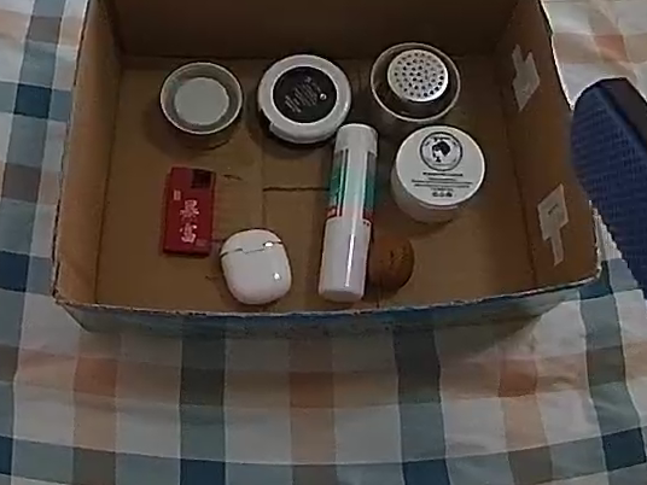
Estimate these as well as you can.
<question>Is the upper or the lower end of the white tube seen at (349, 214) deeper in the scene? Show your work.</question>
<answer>Ends: upper (355, 124); lower (341, 303)
Axis, lower to upper (right, down, forward): (0.08, -0.95, 0.29)
Result: Upper</answer>
